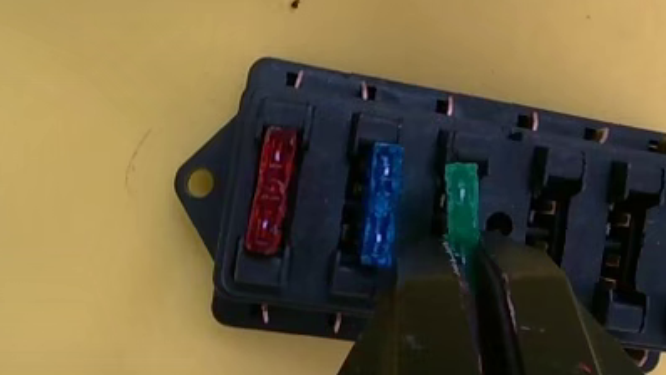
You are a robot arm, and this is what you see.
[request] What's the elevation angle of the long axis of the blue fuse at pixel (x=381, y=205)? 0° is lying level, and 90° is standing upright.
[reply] 0°
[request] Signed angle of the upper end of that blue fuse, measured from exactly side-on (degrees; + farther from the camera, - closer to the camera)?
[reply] -1
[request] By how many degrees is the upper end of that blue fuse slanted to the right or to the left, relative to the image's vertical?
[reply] to the right by 7°
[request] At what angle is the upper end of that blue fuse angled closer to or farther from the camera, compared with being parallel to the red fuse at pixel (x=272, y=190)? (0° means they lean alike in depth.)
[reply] closer to the camera by 5°
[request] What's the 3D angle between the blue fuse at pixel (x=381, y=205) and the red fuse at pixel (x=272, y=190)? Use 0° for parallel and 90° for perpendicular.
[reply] 6°
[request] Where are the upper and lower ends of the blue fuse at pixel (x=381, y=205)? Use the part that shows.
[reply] (x=388, y=144) and (x=374, y=266)
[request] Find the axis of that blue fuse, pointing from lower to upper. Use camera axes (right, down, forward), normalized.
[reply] [0.12, -0.99, 0.01]
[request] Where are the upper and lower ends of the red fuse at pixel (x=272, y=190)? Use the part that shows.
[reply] (x=283, y=127) and (x=261, y=253)
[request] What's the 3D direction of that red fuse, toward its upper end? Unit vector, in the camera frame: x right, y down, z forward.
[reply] [0.16, -0.98, 0.09]
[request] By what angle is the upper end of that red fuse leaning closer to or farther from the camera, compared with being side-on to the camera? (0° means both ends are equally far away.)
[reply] farther from the camera by 4°
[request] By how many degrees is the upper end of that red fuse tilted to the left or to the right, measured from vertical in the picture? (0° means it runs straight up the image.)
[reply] to the right by 10°
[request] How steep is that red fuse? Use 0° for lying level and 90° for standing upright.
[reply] 4°
